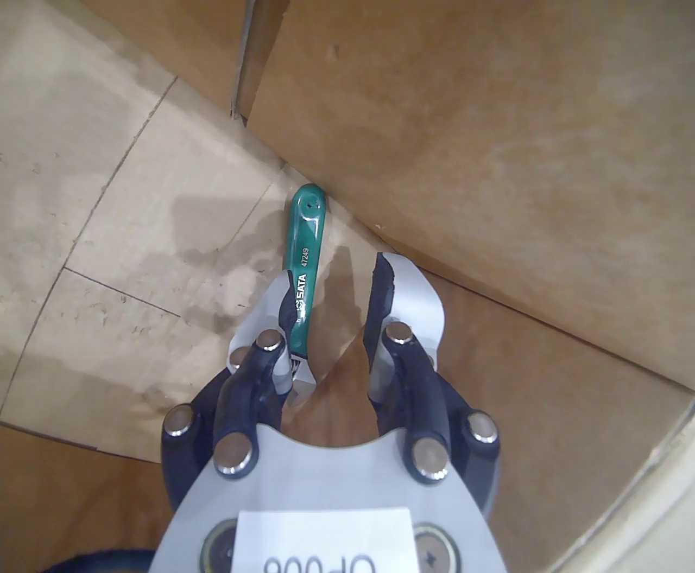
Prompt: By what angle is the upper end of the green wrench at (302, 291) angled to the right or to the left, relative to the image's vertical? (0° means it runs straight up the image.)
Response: Right by 3°.

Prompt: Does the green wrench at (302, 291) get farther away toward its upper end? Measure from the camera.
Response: No.

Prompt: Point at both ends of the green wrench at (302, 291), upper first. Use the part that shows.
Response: (307, 183) and (297, 404)

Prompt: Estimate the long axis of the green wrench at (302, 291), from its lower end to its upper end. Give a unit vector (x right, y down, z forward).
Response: x=0.09, y=-0.94, z=-0.34

